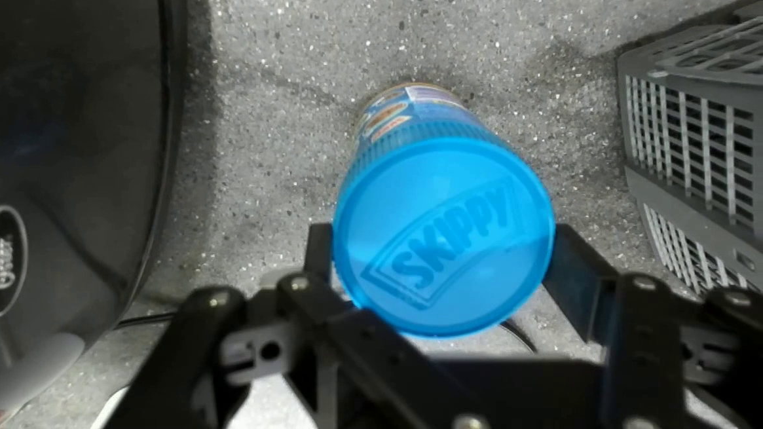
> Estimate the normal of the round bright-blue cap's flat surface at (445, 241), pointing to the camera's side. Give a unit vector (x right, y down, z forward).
(0.01, 0.31, -0.95)
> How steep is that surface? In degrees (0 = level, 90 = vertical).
7 degrees
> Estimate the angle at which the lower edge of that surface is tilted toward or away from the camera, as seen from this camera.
away by 22 degrees
